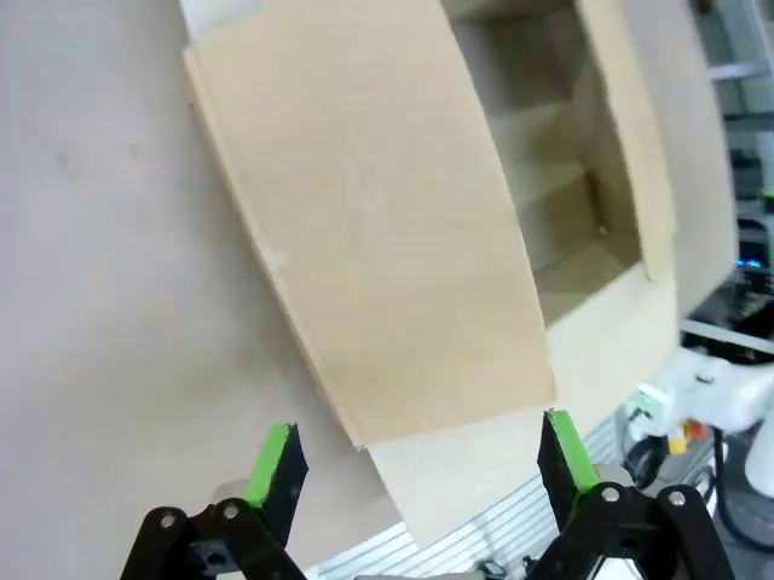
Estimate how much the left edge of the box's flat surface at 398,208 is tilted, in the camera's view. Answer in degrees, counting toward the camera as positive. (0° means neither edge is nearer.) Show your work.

Normal (right, down, forward): [-0.14, 0.35, -0.93]
Result: -7

